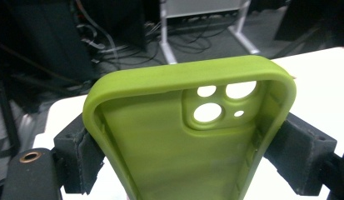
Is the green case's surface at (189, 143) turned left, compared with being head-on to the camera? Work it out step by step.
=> Normal (right, down, forward): x=0.12, y=0.56, z=-0.82
Result: No.
